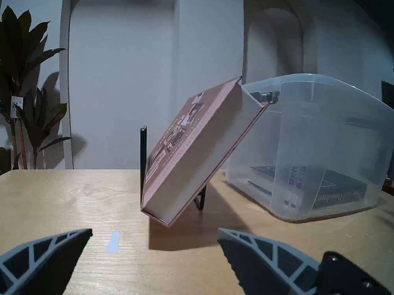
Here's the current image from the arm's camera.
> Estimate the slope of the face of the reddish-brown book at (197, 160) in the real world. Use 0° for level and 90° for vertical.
89°.
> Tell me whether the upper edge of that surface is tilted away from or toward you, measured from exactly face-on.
Toward.
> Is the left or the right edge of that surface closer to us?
Left.
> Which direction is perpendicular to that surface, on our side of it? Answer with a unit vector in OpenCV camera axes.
x=0.19, y=0.15, z=-0.97
